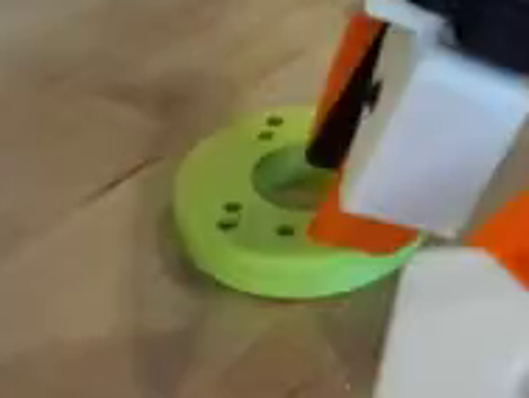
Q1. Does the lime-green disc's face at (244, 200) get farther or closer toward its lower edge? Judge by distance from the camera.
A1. Closer.

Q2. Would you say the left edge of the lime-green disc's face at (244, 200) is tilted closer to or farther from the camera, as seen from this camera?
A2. Farther.

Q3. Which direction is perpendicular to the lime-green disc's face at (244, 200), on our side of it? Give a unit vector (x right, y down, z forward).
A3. [-0.09, -0.73, -0.68]

